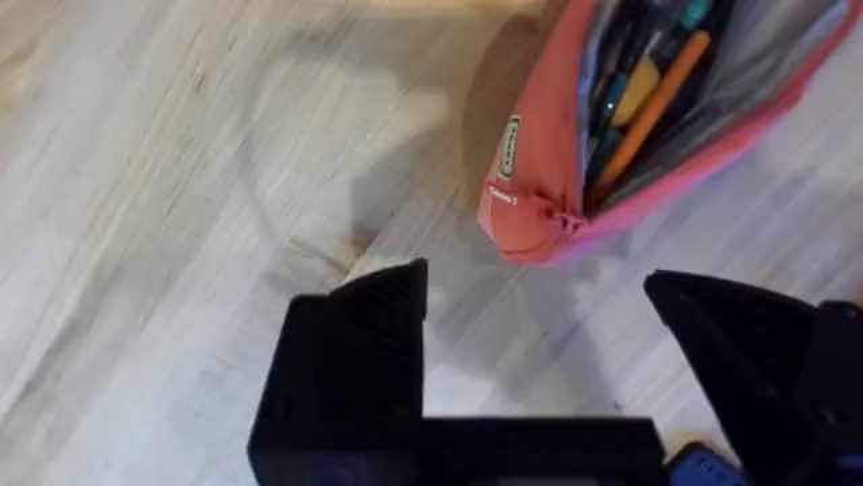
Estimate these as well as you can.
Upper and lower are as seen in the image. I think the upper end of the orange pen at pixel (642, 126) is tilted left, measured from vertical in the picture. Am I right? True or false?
False
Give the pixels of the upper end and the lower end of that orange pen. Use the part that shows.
(705, 32) and (588, 207)
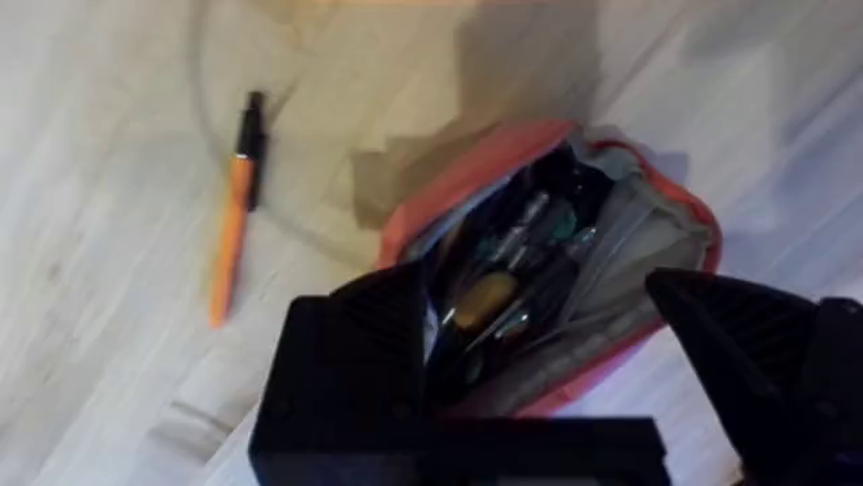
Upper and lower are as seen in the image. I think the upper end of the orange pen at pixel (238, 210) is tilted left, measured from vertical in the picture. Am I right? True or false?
False
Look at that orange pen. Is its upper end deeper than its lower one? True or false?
False
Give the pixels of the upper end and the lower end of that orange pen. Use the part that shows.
(262, 93) and (213, 327)
